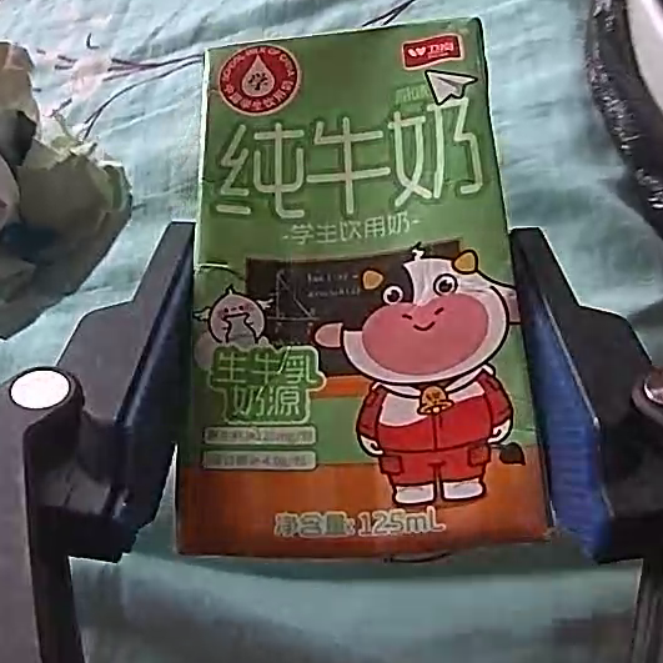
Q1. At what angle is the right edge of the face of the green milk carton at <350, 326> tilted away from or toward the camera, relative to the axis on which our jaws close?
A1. 6° toward the camera

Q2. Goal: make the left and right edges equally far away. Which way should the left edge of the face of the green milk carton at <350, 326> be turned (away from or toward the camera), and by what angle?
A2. turn it 6° toward the camera

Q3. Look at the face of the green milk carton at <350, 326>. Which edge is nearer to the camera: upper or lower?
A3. the lower edge

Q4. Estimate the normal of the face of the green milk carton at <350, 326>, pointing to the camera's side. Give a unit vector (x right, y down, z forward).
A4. [-0.12, -0.23, -0.97]

